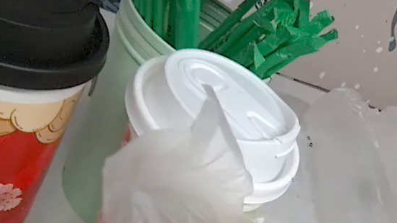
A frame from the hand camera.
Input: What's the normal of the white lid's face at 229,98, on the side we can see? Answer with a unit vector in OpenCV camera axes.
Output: [0.42, -0.75, -0.51]
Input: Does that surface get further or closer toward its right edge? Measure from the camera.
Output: further
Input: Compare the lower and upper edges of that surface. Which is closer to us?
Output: the lower edge
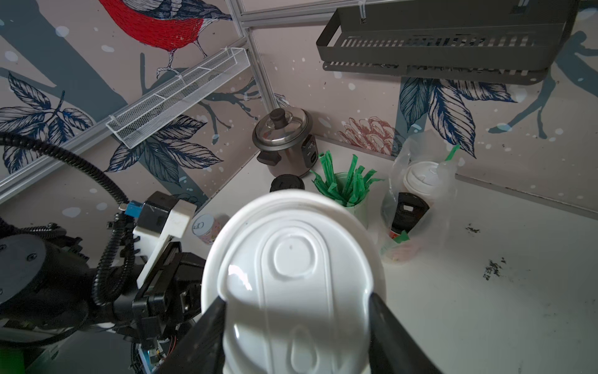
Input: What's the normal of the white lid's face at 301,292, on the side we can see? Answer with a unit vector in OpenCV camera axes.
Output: [0.04, -0.14, -0.99]
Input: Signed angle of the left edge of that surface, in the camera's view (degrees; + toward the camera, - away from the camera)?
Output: 3
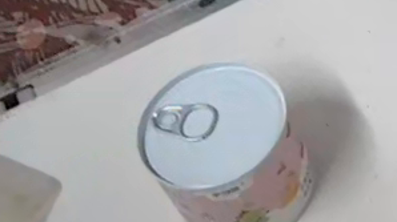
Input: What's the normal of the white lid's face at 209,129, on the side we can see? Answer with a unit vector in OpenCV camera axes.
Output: [-0.34, -0.57, -0.75]
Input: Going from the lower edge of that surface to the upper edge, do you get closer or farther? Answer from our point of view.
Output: farther
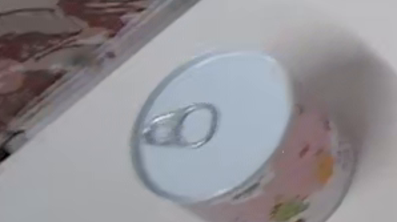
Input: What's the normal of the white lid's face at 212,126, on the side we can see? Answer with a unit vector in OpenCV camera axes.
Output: [-0.55, -0.44, -0.71]
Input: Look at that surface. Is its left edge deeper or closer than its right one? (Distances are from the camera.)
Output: deeper
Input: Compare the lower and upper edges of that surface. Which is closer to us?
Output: the lower edge
